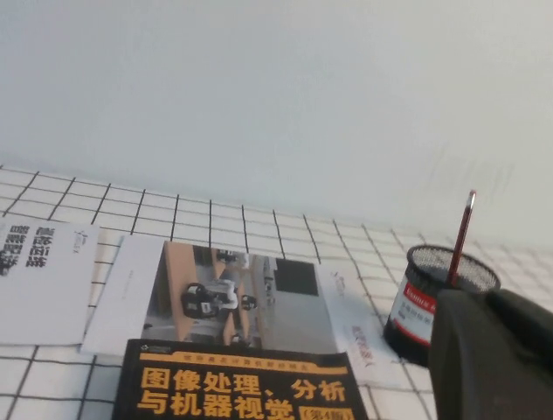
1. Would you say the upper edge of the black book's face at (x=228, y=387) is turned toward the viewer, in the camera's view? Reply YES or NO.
NO
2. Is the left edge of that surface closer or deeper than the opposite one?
closer
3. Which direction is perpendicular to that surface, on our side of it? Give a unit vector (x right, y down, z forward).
(0.18, -0.88, -0.44)
